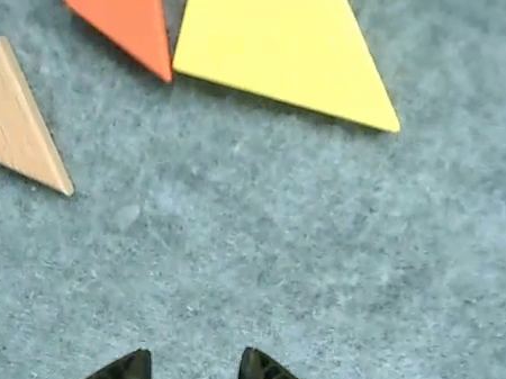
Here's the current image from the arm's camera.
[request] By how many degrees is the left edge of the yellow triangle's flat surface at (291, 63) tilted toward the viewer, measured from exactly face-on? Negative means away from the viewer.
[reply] 11
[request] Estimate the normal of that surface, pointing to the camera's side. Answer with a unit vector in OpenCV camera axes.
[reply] [0.13, 0.25, -0.96]
